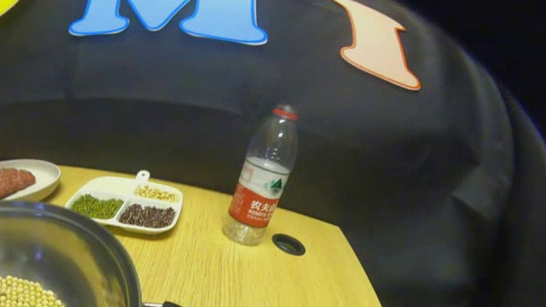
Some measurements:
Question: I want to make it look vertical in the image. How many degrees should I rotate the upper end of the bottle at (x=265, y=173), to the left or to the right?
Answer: turn it left by 20 degrees

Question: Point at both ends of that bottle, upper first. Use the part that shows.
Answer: (x=287, y=104) and (x=237, y=242)

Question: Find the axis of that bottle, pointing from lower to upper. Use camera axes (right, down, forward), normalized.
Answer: [0.33, -0.94, -0.01]

